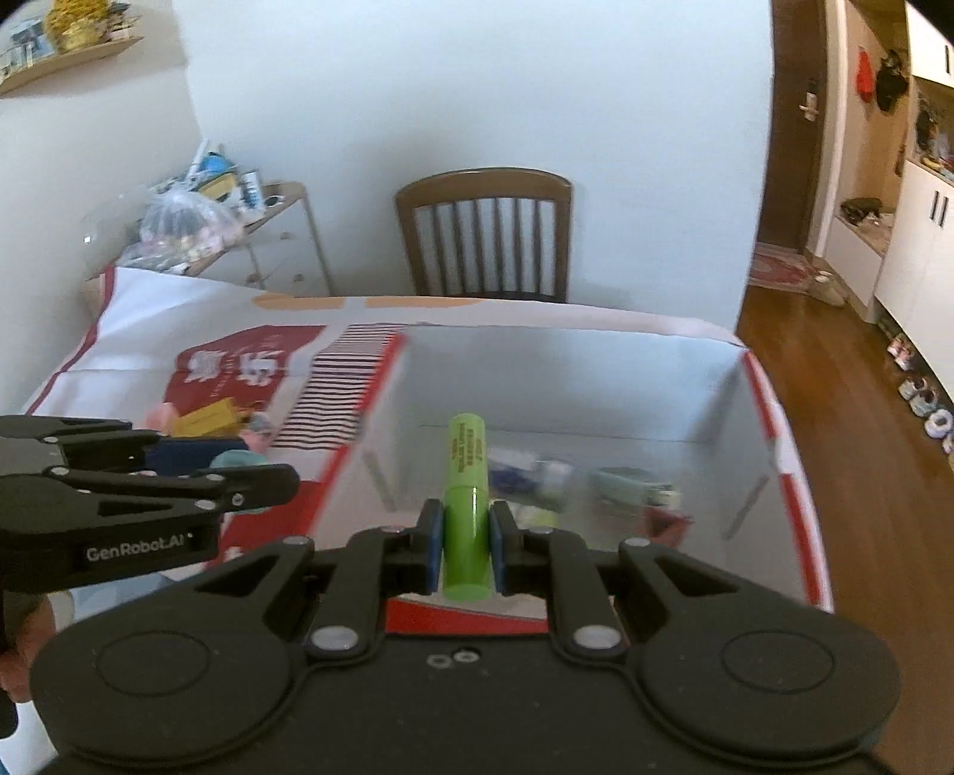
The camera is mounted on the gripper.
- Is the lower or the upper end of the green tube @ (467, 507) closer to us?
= Lower
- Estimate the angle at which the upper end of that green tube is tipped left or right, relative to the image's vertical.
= 1° right
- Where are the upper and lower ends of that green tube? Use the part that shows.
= (469, 414) and (466, 600)
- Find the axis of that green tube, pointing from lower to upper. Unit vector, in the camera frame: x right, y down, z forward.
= (0.00, -0.61, 0.79)
